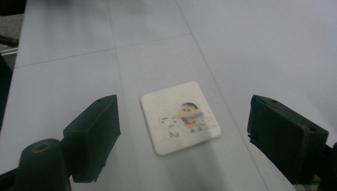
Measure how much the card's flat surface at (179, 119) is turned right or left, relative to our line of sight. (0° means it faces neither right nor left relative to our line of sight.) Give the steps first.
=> Normal (right, down, forward): [0.03, -0.50, -0.86]
Result: right by 5 deg
